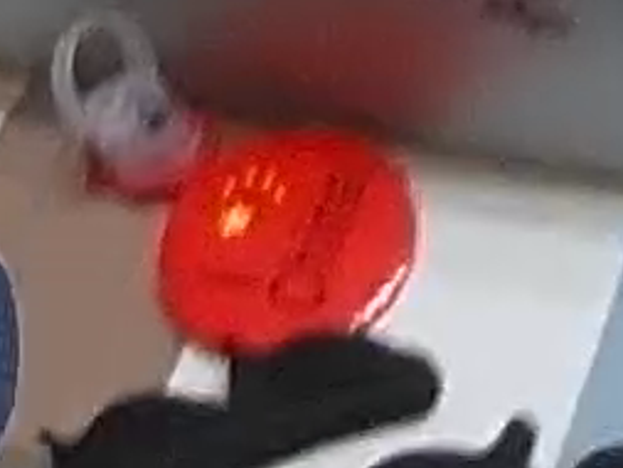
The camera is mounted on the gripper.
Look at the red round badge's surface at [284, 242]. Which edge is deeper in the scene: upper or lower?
The upper edge.

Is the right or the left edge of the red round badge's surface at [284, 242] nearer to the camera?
The right edge.

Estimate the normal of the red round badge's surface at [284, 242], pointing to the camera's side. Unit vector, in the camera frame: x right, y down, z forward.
x=-0.29, y=-0.54, z=-0.79

